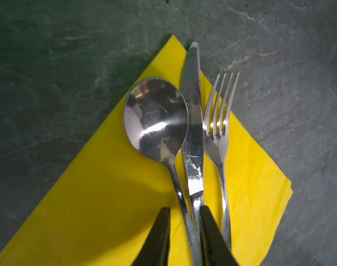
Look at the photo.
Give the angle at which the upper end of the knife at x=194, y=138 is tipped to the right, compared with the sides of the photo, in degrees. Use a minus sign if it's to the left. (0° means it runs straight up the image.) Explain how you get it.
Ends: upper x=190, y=42; lower x=198, y=241
Result: -2
